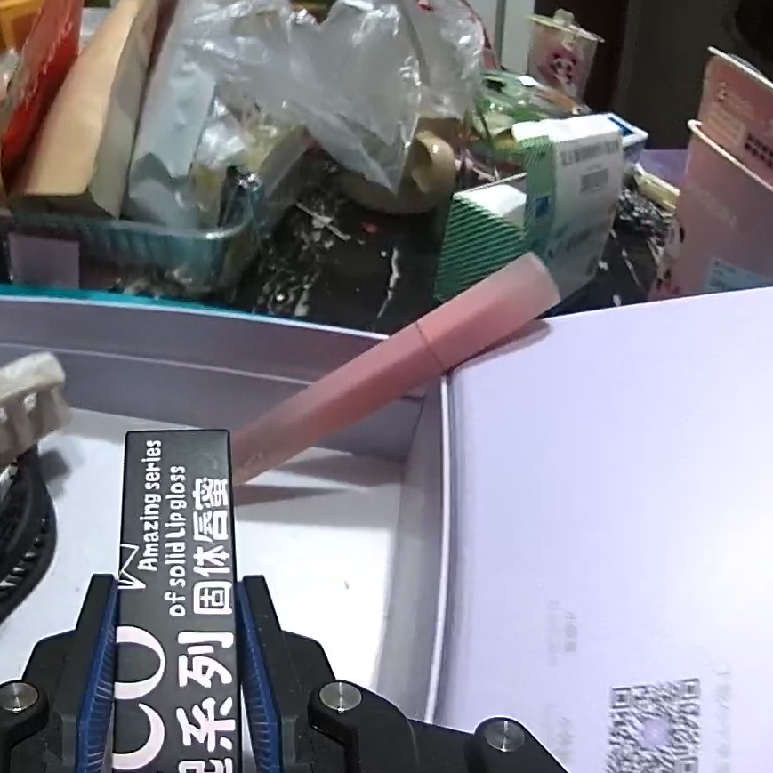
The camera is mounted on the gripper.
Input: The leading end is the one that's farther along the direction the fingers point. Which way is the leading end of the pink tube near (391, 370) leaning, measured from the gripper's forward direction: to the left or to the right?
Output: left
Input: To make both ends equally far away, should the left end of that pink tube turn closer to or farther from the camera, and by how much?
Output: turn it 9 deg closer to the camera
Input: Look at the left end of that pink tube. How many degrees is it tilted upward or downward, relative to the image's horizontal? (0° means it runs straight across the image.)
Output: 30 deg down
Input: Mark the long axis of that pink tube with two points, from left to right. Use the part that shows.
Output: (225, 464) and (552, 275)
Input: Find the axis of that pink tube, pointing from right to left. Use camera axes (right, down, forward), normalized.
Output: (-0.86, 0.48, 0.16)
